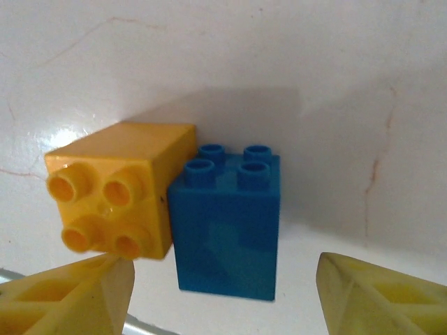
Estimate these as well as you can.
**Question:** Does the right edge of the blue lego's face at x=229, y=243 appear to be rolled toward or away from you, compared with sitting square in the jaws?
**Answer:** toward

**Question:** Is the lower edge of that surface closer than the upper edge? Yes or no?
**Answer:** no

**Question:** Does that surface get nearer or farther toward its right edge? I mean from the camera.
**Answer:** nearer

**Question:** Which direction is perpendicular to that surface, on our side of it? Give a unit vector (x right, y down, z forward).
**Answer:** (-0.15, 0.37, -0.91)

